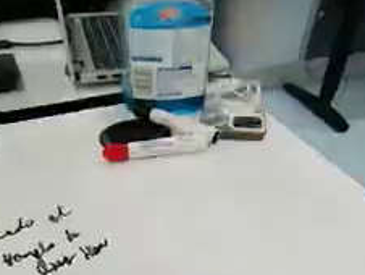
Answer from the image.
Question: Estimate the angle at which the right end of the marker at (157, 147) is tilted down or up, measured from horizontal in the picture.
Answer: Up by 7 degrees

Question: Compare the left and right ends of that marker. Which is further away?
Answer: Right

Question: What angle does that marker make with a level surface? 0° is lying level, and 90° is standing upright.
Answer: 1 degree

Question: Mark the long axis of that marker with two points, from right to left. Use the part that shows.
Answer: (214, 140) and (102, 154)

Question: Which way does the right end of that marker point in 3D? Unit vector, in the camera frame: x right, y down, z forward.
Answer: [0.96, -0.09, 0.26]

